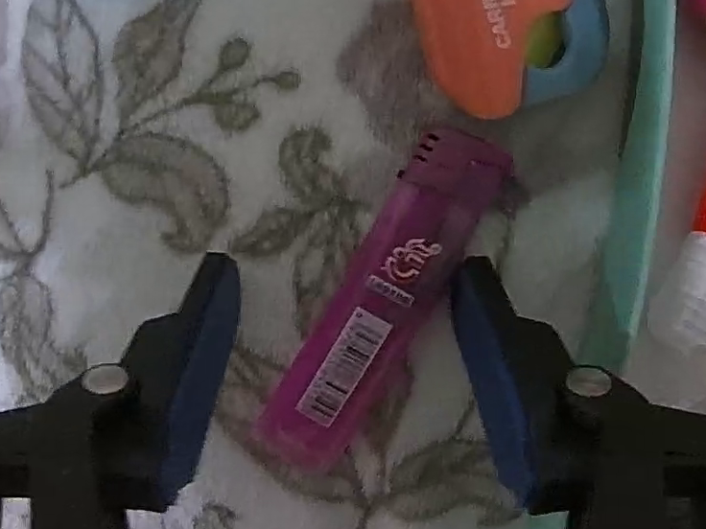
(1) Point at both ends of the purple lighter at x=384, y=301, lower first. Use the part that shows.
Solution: x=281, y=461 and x=479, y=136
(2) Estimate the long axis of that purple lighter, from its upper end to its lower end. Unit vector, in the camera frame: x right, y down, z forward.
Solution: [-0.51, 0.86, 0.08]
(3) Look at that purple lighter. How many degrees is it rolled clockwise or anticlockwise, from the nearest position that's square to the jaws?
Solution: clockwise by 33 degrees
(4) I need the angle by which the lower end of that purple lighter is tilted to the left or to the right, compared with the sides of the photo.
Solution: left by 31 degrees
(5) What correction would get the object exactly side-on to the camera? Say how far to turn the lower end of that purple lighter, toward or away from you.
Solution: turn it toward me by 7 degrees
